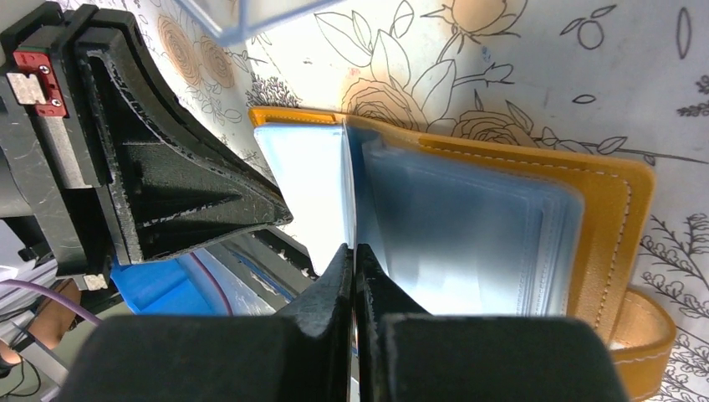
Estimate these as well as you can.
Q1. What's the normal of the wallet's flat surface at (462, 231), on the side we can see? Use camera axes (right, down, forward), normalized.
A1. (-0.64, 0.51, -0.57)

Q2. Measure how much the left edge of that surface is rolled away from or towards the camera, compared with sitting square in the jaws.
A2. 40° away from the camera.

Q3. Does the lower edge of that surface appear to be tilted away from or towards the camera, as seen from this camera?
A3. Away from the camera.

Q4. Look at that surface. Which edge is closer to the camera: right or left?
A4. The right edge.

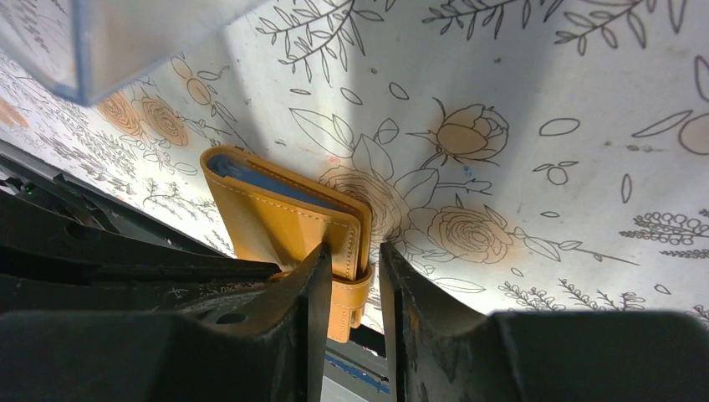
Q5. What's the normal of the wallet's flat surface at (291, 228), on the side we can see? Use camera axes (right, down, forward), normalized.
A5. (-0.38, 0.67, -0.64)

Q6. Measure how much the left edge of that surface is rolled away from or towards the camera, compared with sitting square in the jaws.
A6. 22° away from the camera.

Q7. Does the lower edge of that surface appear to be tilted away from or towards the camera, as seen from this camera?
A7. Away from the camera.

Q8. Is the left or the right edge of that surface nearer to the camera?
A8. The right edge.

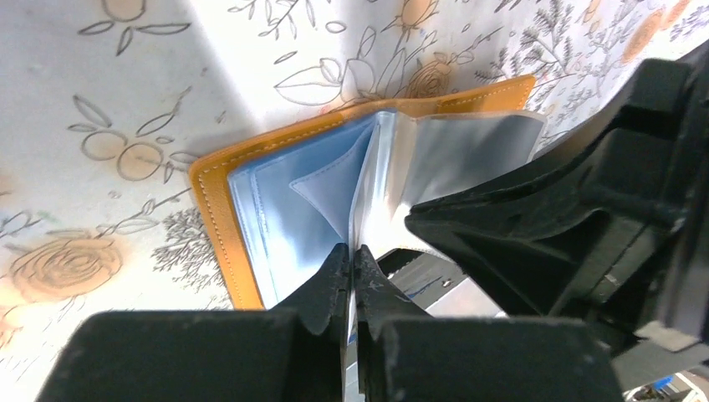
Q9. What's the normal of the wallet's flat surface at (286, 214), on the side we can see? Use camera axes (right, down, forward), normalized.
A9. (0.54, 0.55, -0.64)

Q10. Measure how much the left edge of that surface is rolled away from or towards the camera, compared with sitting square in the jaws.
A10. 33° towards the camera.

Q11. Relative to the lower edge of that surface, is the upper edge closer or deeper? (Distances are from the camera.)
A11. Closer.

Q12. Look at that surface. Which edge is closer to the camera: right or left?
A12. The left edge.

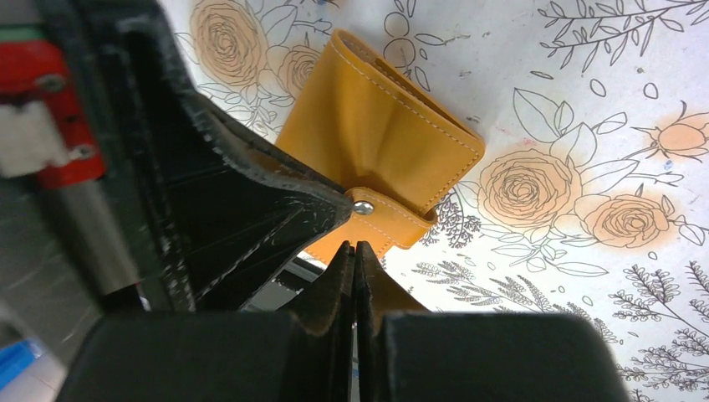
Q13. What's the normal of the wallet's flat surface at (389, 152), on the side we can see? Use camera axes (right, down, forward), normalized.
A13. (-0.24, 0.57, -0.78)

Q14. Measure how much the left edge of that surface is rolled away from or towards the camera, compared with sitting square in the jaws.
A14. 13° away from the camera.

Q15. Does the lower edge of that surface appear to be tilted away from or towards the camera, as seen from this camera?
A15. Away from the camera.

